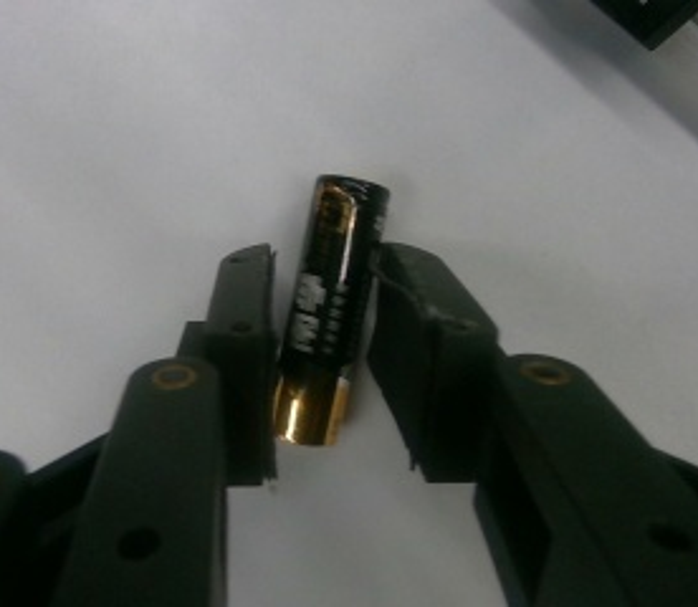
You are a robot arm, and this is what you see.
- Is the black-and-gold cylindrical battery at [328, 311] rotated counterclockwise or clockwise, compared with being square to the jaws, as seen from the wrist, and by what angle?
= 11 degrees clockwise
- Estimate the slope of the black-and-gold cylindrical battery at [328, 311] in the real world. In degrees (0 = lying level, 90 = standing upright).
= 1 degree
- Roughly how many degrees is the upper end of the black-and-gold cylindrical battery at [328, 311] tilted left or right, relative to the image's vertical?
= 12 degrees right
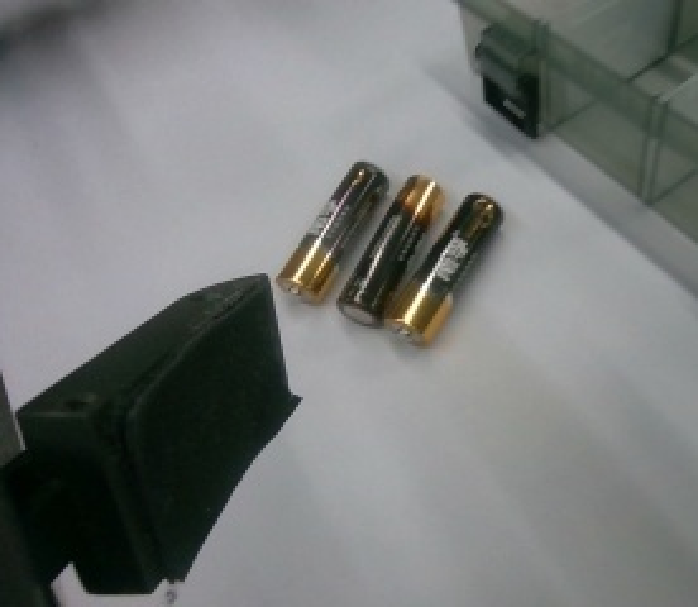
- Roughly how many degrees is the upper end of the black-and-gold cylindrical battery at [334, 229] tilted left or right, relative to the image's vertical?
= 31 degrees right
